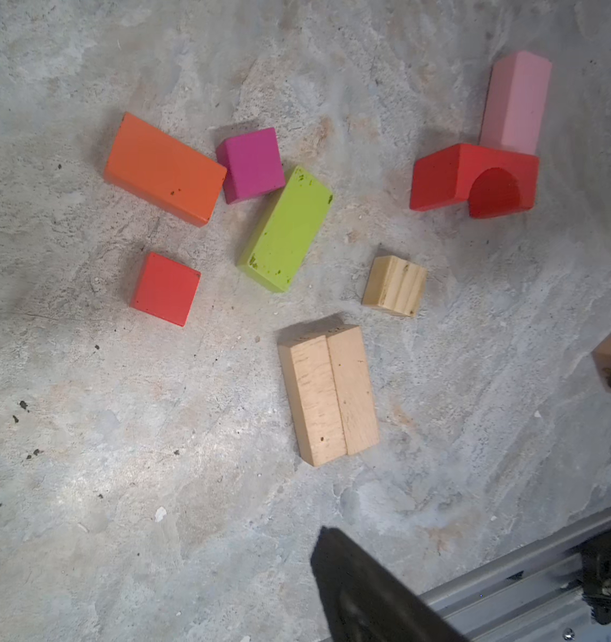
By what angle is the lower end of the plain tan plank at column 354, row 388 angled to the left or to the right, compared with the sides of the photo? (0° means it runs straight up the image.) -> Right by 10°.
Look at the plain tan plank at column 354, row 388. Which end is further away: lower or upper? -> Lower.
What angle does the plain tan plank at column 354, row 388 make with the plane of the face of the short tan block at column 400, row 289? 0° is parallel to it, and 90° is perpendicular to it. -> 0°.
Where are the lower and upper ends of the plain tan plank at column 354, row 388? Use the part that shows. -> column 365, row 454 and column 343, row 326
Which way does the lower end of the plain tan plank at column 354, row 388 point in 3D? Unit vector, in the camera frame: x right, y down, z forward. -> (0.19, 0.96, 0.21)
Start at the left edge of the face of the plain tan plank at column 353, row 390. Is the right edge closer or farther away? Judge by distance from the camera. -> Farther away.
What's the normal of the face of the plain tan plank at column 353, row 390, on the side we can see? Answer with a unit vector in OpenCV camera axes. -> (0.57, 0.06, -0.82)
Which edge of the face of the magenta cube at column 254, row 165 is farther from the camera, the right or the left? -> Right.
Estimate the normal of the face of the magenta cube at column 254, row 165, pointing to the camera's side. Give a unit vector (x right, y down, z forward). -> (0.56, 0.08, -0.83)
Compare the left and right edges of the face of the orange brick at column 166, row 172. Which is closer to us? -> Left.
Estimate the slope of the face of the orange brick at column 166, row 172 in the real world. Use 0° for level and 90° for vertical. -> 0°.
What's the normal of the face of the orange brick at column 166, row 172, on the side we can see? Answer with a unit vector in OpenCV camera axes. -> (0.57, 0.07, -0.82)
